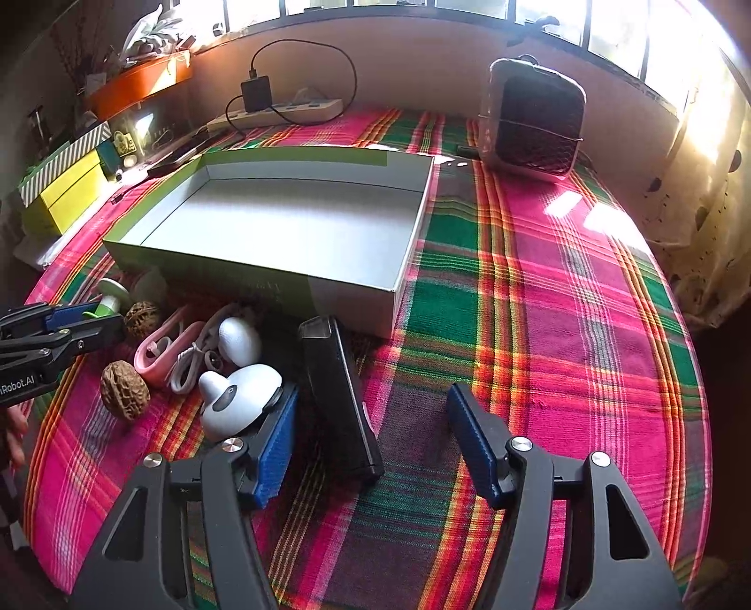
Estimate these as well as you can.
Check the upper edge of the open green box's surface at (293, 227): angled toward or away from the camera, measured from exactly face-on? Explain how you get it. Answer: Normal (right, down, forward): (0.00, -0.61, -0.80)
Result: away from the camera
